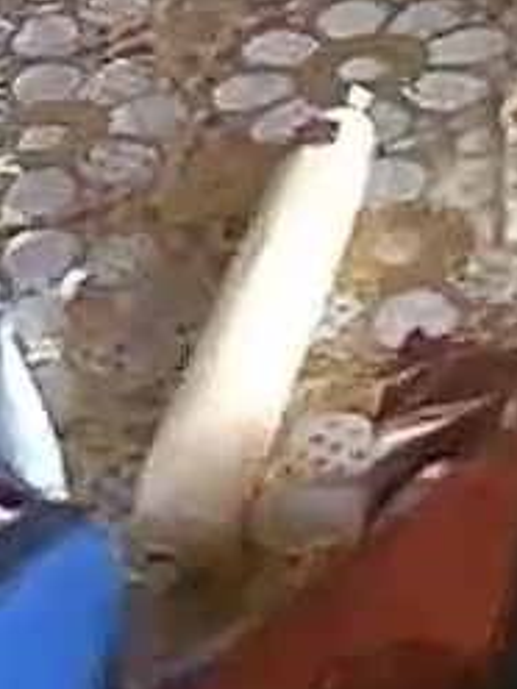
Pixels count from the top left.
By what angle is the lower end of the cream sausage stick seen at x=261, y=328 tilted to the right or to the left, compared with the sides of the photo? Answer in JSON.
{"direction": "left", "degrees": 22}

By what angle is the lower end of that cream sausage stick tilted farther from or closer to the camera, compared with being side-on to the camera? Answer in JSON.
{"direction": "closer", "degrees": 43}

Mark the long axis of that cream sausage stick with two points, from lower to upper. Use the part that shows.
x=166, y=565 and x=359, y=91

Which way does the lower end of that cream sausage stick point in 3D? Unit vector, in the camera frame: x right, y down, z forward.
(-0.28, 0.69, -0.66)

